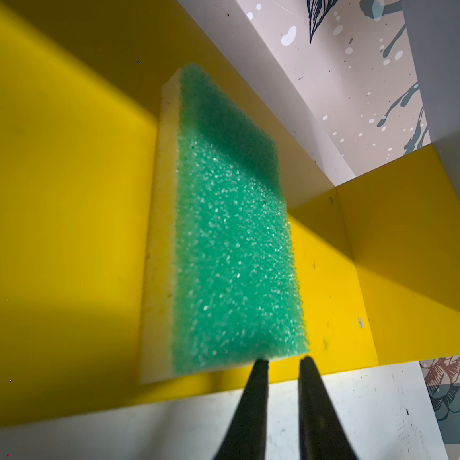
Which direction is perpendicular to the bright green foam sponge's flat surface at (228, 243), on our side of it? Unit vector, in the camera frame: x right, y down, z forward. [0.70, -0.32, -0.64]
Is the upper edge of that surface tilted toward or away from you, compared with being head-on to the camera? Away
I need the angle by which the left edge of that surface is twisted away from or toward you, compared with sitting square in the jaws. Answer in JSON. {"direction": "toward", "degrees": 53}
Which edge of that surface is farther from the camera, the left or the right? Right
